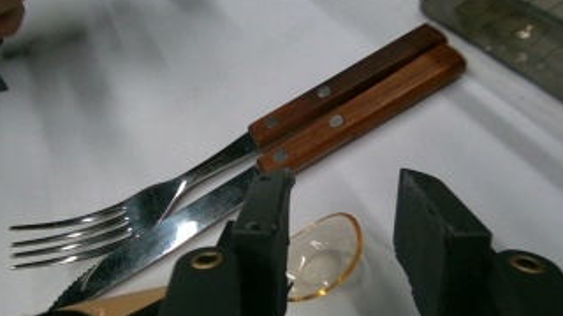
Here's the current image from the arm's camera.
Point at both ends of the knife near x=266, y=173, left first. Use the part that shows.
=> x=51, y=306 and x=459, y=53
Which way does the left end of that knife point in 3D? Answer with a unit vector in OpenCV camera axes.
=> x=-0.85, y=0.53, z=0.00
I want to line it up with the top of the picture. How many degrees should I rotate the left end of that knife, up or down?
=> Turn it 32 degrees up.
